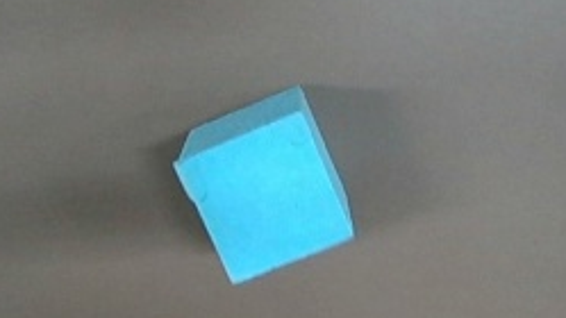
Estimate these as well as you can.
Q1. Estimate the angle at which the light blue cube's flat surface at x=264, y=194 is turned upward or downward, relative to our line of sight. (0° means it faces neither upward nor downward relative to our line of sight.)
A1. down by 19 degrees

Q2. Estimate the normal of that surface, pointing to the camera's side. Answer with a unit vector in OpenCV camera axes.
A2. x=-0.05, y=0.28, z=-0.96

